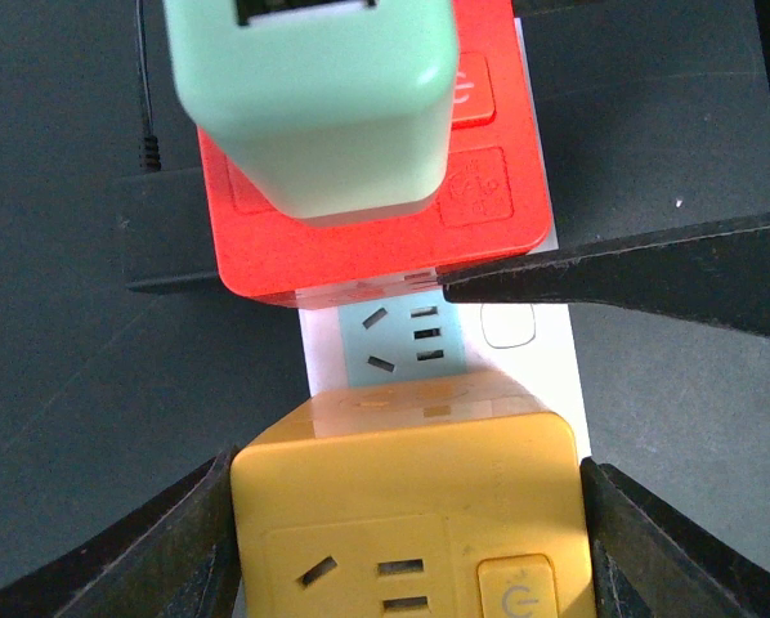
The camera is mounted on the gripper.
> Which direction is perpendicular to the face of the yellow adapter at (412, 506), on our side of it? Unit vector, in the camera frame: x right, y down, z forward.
(-0.07, -0.06, -1.00)
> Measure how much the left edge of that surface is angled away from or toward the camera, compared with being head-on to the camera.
Away by 1 degree
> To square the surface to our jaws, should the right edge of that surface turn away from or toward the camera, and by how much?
0 degrees
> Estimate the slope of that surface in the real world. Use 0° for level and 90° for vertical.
3 degrees
